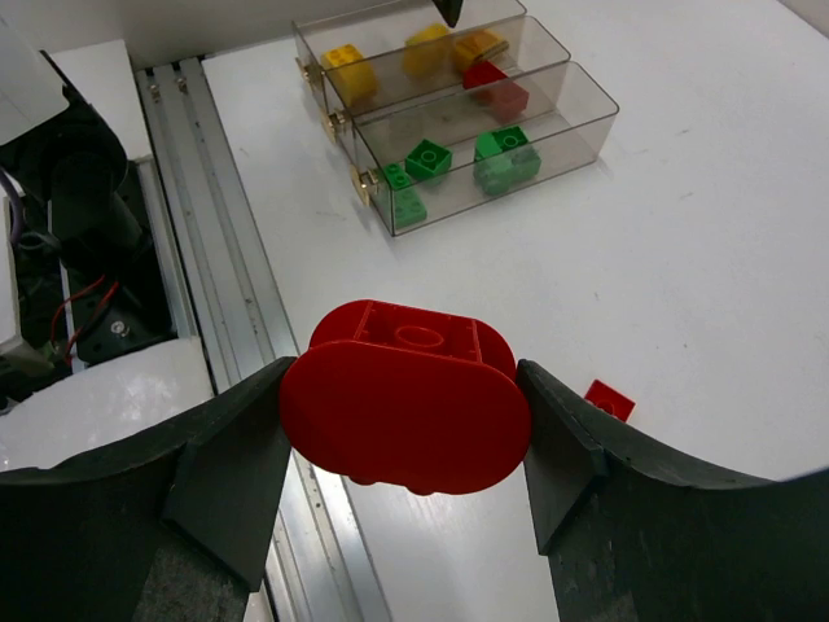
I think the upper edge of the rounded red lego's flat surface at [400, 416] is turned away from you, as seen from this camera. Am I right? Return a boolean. False
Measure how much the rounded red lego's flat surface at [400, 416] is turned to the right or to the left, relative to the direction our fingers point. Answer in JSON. {"direction": "left", "degrees": 5}
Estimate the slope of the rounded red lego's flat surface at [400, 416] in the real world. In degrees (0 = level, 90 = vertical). 44°.
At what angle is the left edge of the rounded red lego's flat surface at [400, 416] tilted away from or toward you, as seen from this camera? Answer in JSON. {"direction": "away", "degrees": 8}
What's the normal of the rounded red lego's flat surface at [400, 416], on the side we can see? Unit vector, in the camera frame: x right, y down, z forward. x=-0.09, y=0.26, z=-0.96
